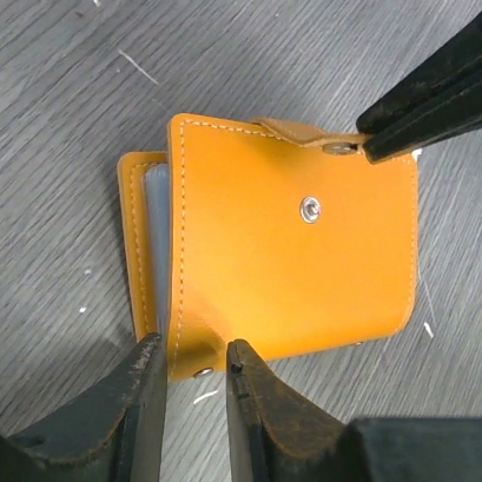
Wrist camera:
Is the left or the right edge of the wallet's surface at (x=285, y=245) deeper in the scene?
right
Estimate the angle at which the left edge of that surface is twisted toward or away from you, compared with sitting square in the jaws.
toward by 28 degrees
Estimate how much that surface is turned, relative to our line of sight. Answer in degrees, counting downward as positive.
-1
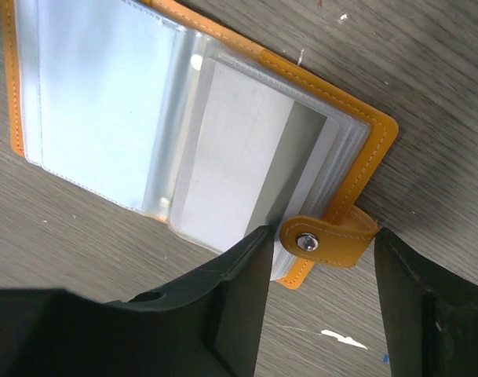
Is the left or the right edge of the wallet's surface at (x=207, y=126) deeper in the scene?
left
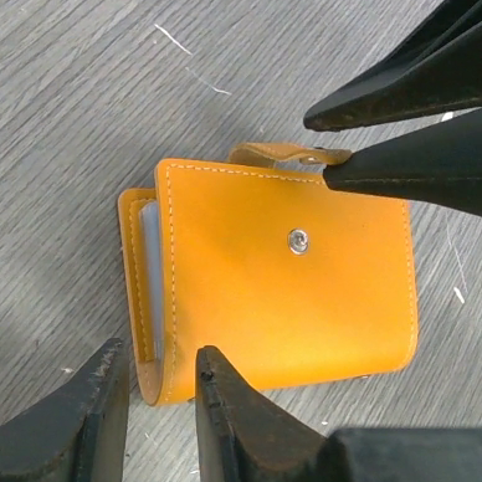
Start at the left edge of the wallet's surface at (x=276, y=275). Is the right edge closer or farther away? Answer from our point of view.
farther away
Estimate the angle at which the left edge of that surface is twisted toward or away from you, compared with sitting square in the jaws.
toward by 24 degrees
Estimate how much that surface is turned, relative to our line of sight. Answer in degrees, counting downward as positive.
-7
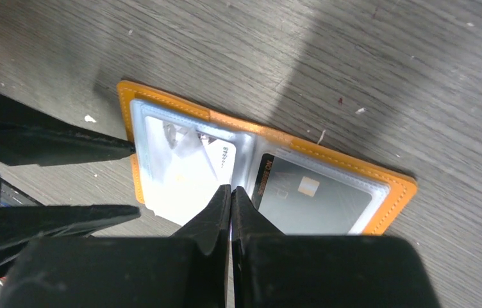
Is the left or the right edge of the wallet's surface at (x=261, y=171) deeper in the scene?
left
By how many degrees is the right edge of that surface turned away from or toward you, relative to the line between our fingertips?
toward by 23 degrees
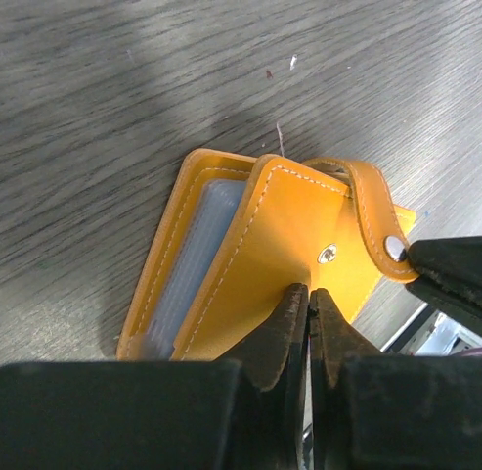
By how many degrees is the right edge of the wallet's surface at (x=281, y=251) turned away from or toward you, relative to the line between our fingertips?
away by 46 degrees
